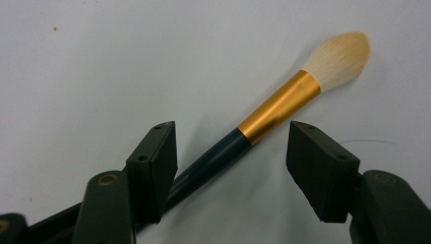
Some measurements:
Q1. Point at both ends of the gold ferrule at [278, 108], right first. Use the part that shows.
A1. [313, 77] and [245, 137]

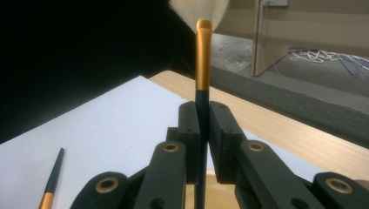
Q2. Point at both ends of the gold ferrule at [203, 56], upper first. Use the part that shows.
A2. [204, 19] and [202, 90]

